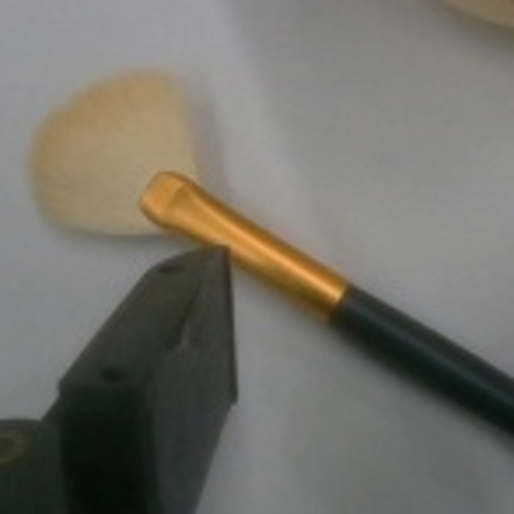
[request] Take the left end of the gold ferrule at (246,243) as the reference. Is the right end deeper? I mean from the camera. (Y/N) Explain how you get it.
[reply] Ends: right (340,298); left (148,186)
Axis, left to right (right, down, forward): x=0.85, y=0.50, z=-0.17
Result: N
